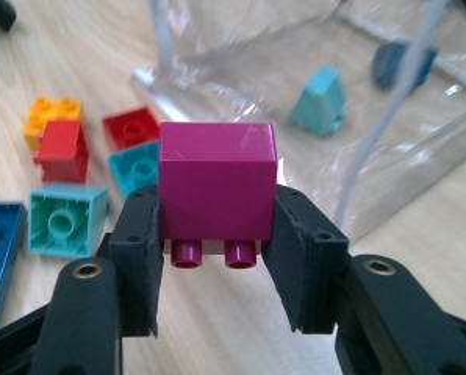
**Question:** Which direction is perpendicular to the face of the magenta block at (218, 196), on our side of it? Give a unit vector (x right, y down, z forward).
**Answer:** x=0.11, y=0.20, z=-0.97

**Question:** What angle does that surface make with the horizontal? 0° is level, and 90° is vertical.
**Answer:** 49°.

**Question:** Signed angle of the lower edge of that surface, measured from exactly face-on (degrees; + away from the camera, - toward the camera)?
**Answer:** 13

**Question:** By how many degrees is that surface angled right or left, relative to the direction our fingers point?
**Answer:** 2° left.

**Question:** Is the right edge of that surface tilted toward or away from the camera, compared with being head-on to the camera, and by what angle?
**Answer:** 4° away from the camera.

